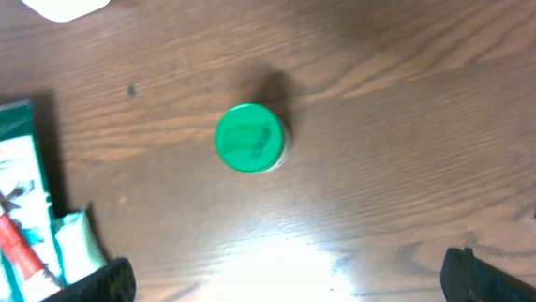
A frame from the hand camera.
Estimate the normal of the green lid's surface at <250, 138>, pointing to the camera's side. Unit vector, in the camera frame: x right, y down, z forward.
x=-0.16, y=-0.05, z=-0.99
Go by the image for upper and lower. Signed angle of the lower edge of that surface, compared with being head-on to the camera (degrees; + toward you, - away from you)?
5
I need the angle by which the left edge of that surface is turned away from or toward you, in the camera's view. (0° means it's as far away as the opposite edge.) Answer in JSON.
{"direction": "away", "degrees": 13}
